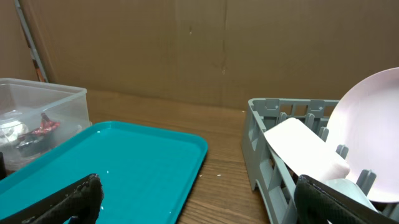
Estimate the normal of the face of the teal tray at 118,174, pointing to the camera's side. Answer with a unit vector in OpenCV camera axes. (0.00, -0.90, -0.43)
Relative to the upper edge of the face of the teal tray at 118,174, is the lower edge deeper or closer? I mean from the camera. closer
